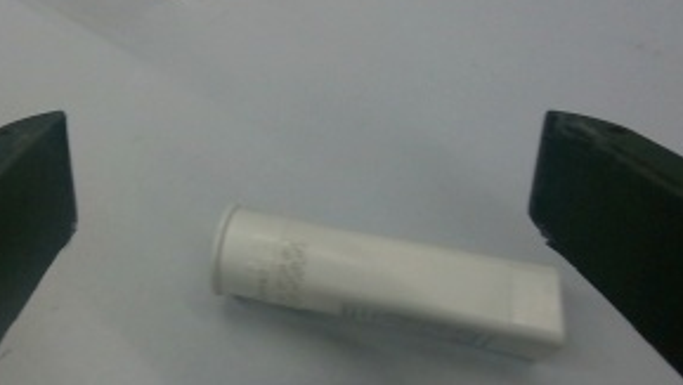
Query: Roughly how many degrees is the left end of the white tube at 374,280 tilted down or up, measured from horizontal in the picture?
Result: Up by 12°
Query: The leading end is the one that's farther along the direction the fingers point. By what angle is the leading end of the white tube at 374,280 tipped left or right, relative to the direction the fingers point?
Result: Left by 75°
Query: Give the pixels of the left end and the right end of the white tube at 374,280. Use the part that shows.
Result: 214,247 and 564,319
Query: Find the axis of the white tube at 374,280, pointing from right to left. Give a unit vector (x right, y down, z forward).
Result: (-0.99, -0.16, 0.04)
